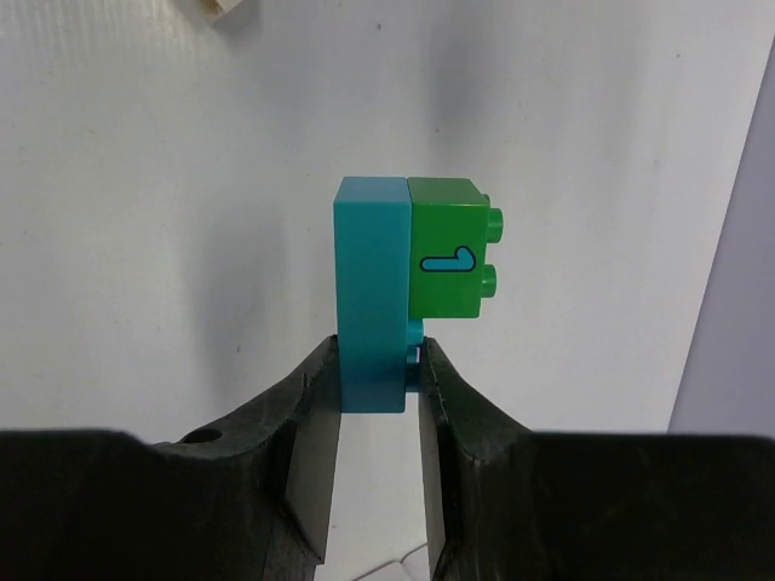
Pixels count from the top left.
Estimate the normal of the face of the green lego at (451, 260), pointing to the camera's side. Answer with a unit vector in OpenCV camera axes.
x=0.06, y=0.40, z=-0.91
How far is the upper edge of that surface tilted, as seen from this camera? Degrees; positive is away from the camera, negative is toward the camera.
-21
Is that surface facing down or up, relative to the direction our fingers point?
Up.
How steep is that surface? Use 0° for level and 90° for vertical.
26 deg.
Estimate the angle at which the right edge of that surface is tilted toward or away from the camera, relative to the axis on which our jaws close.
5 deg away from the camera.
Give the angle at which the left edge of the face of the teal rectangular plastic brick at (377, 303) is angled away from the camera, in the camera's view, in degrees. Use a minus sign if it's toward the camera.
3
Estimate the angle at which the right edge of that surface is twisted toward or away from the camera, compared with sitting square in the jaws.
0 deg.
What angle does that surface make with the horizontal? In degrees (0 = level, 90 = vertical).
31 deg.
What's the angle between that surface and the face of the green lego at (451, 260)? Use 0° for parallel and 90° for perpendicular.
5 deg.
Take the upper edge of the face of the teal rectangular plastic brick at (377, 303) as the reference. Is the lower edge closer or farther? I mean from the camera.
Farther.
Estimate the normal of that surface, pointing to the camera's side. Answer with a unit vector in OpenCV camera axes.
x=-0.03, y=0.40, z=-0.92
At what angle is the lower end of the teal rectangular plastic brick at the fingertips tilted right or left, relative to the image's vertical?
0 deg.
